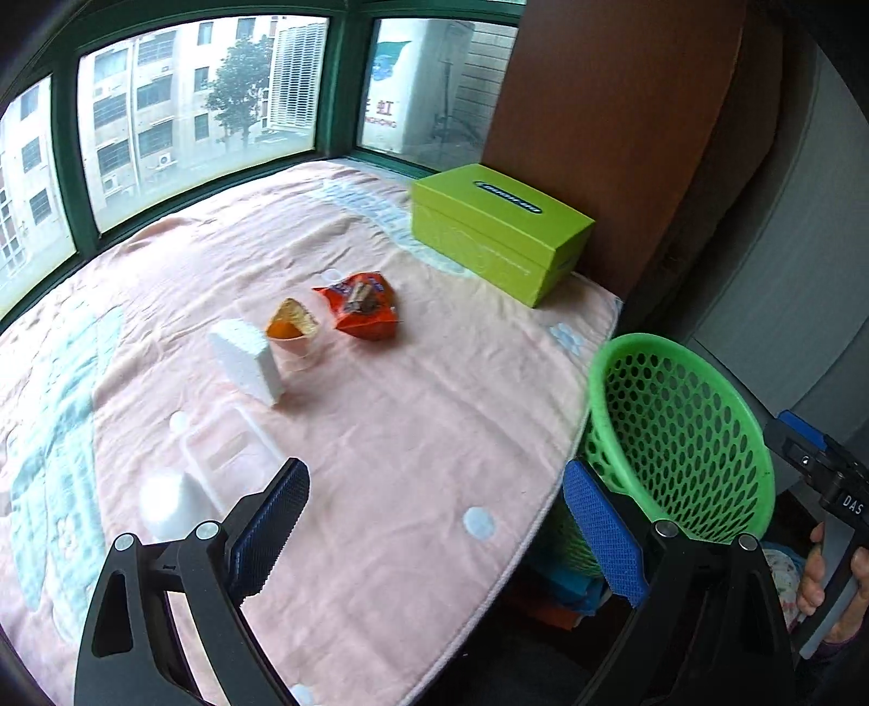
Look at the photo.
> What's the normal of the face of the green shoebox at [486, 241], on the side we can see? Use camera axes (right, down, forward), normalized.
(-0.67, 0.54, -0.51)
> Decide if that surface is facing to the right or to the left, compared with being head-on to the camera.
Left
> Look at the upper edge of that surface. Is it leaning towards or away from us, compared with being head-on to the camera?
Towards
